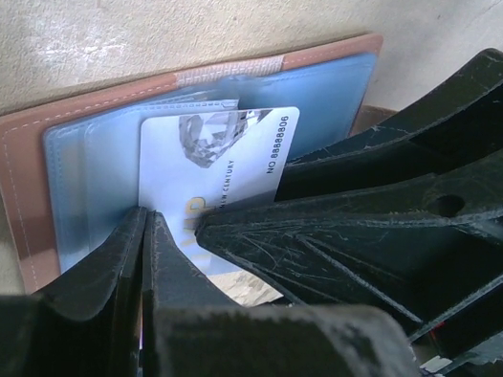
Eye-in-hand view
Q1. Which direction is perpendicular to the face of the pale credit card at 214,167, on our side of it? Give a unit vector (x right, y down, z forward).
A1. x=0.43, y=0.56, z=-0.71

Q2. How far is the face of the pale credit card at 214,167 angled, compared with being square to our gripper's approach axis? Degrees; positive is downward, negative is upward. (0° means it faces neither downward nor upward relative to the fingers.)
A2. -18

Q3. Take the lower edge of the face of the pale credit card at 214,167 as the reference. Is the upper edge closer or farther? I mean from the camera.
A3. closer

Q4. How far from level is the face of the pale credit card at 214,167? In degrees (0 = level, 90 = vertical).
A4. 16°

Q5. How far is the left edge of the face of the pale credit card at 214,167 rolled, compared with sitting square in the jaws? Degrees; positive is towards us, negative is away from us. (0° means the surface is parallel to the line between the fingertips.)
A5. 16

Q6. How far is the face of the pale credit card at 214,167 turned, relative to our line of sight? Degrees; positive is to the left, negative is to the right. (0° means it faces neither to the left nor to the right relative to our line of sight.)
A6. -26

